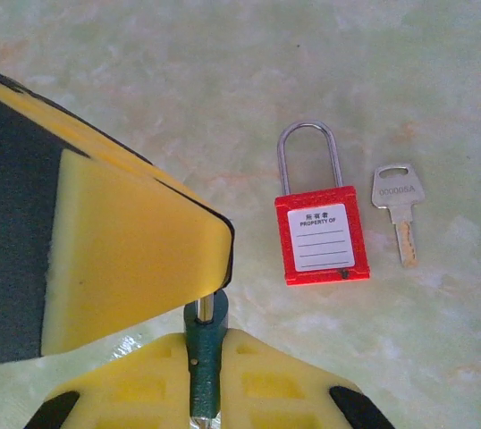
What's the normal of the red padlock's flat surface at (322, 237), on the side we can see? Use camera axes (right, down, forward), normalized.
x=-0.21, y=-0.12, z=-0.97
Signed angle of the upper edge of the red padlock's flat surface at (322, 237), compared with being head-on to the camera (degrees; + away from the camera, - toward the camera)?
4
